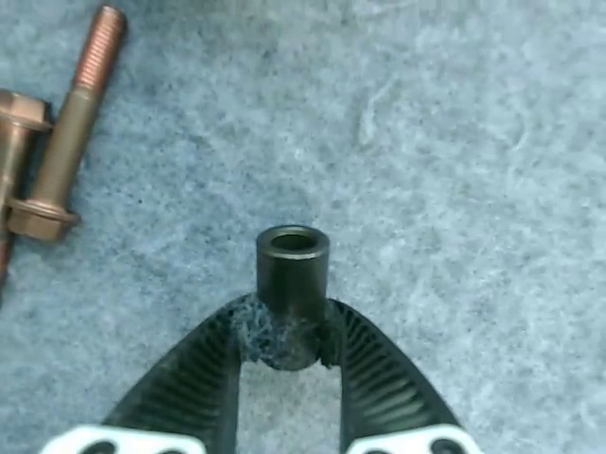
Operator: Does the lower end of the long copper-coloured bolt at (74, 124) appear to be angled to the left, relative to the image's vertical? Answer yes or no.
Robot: yes
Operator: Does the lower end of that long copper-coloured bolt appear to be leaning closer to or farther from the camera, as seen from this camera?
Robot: closer to the camera
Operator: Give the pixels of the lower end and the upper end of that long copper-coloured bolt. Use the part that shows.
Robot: (36, 238) and (114, 8)
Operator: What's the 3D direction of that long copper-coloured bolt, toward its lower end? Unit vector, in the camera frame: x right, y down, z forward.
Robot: (-0.26, 0.96, -0.10)
